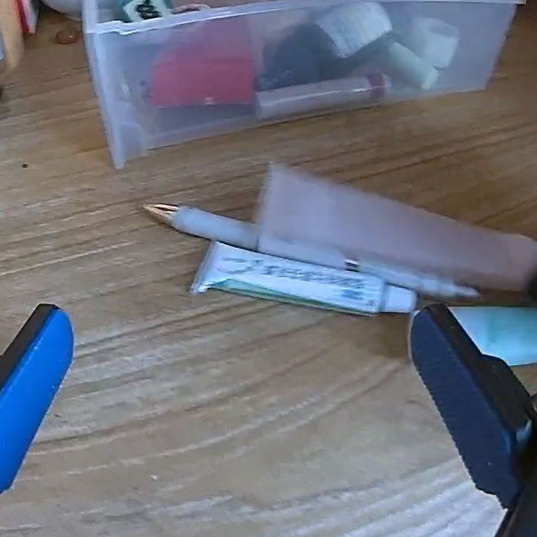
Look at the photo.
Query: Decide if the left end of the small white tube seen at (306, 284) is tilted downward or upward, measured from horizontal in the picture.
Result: up
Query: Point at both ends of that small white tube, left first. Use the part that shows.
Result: (196, 262) and (415, 303)
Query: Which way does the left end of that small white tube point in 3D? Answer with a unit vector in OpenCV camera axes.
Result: (-0.97, -0.20, 0.11)
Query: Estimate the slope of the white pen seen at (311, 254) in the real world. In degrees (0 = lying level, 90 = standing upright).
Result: 0 deg
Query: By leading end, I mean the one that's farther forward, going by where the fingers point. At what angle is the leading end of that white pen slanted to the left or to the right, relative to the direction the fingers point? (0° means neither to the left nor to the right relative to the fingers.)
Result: left by 73 deg
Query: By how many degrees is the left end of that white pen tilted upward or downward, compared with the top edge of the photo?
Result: up by 15 deg
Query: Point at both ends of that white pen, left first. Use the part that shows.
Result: (144, 208) and (479, 295)
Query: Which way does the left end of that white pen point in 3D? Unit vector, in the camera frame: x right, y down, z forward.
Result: (-0.95, -0.27, 0.13)
